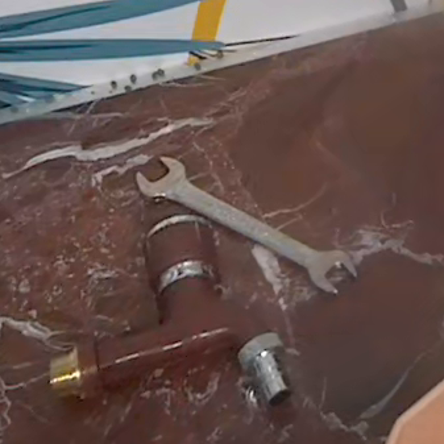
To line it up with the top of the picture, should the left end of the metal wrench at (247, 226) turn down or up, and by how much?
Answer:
turn it down by 28°
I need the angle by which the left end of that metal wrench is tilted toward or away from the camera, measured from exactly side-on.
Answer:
away by 25°
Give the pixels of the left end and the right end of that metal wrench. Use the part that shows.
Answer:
(142, 169) and (352, 282)
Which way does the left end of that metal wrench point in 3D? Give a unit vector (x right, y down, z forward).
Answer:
(-0.80, -0.42, 0.43)
